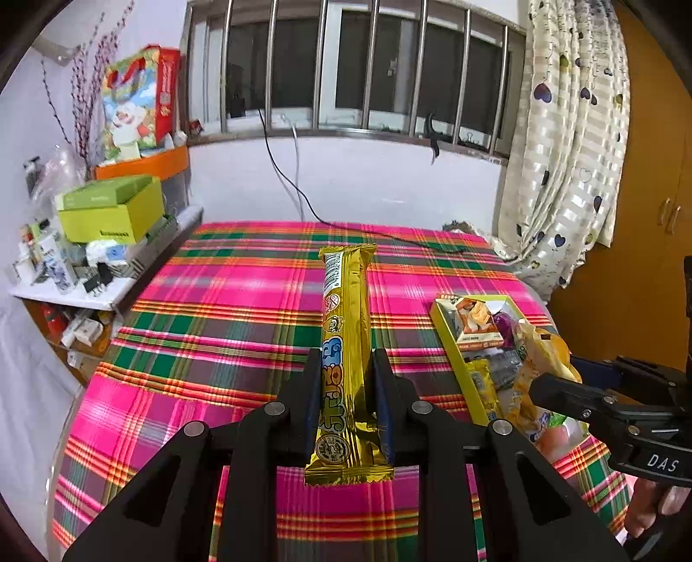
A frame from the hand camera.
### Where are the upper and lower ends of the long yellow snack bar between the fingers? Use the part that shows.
344,245 and 348,485

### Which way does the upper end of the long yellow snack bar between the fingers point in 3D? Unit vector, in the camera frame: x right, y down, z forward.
x=-0.02, y=-0.81, z=0.59

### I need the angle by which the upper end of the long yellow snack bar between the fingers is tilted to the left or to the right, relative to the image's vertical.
To the left by 1°

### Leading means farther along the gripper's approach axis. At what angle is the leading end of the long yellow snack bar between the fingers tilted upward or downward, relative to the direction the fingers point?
Upward by 40°

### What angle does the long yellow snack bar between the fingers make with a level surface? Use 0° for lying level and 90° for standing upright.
17°

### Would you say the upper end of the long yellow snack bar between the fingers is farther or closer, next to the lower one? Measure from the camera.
Farther

